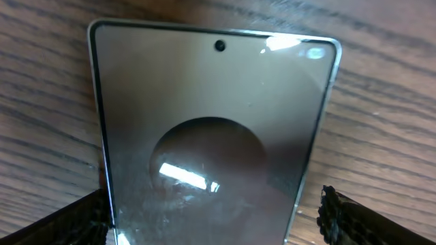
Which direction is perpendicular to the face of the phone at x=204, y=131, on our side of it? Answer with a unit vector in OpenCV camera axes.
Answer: x=0.10, y=0.36, z=-0.93
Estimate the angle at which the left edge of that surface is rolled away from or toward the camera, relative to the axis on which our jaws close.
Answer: 6° toward
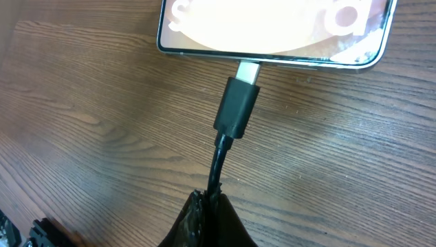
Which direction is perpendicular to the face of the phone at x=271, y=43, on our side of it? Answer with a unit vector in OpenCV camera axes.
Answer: x=-0.43, y=0.05, z=-0.90
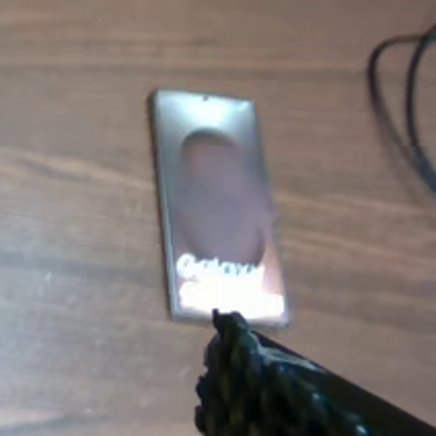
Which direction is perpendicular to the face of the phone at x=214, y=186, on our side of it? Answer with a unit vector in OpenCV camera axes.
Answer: x=0.50, y=-0.28, z=-0.82
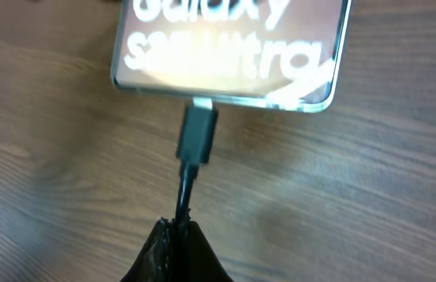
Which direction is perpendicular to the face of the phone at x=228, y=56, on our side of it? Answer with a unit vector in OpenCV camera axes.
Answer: x=-0.24, y=-0.05, z=-0.97
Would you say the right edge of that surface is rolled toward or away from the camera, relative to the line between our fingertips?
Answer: toward
